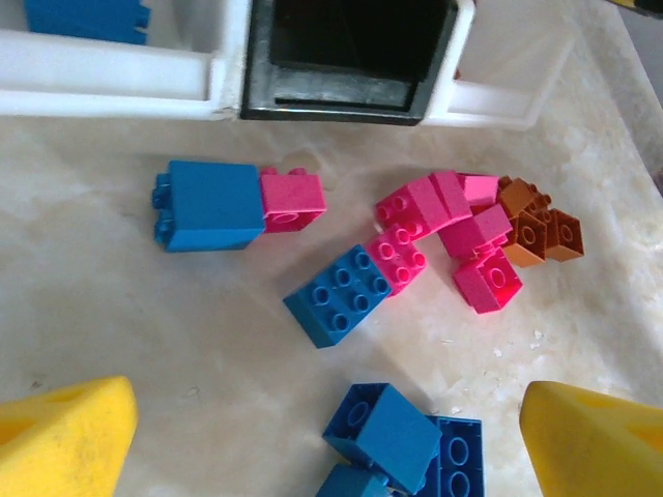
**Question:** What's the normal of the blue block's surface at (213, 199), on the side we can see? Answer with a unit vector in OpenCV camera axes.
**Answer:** [0.47, -0.30, -0.83]

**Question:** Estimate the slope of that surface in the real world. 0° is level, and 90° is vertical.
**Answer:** 1°

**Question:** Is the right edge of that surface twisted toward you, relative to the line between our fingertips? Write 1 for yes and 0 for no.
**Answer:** 0

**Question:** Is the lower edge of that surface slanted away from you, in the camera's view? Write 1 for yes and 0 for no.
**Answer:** 0

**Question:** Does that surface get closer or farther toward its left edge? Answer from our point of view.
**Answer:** Closer

